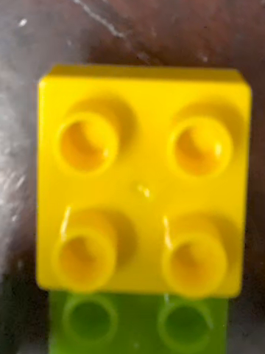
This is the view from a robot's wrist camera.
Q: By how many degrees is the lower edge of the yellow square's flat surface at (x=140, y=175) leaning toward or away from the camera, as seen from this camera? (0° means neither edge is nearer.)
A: away by 21°
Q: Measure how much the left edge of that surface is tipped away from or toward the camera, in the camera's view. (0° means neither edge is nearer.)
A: away by 1°
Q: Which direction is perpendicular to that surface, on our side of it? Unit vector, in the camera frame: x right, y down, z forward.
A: x=-0.03, y=0.36, z=-0.93
